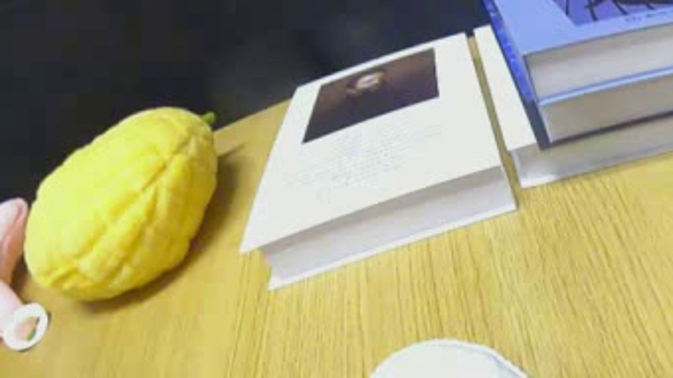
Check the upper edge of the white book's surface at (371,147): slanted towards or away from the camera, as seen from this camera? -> away
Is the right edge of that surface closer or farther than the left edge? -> closer
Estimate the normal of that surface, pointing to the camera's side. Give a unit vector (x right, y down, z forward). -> x=-0.42, y=-0.78, z=-0.47
